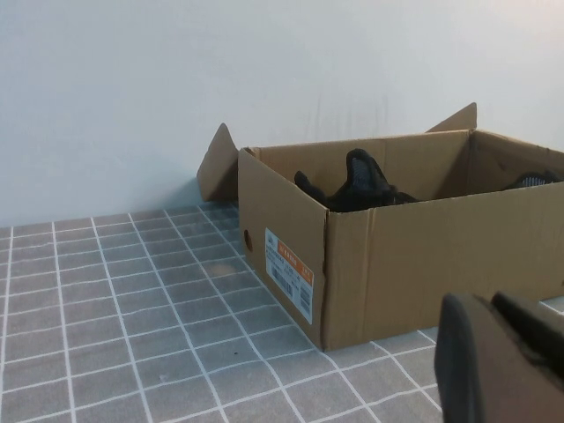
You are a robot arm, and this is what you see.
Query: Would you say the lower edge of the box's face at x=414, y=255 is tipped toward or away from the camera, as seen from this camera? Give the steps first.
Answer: Normal (right, down, forward): x=0.38, y=0.37, z=-0.85
Result: Away from the camera.
